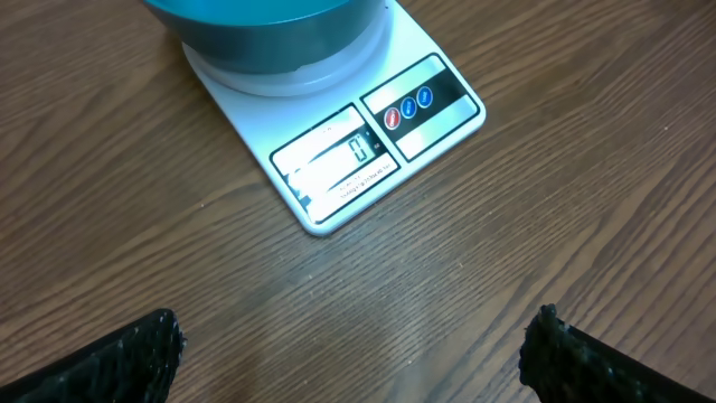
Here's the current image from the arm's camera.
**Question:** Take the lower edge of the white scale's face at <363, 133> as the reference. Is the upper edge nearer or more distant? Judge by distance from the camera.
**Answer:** More distant.

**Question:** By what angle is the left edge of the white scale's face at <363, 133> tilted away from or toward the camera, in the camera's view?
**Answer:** 7° toward.

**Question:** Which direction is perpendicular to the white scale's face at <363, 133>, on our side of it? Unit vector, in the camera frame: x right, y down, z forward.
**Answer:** (0.10, -0.20, -0.97)

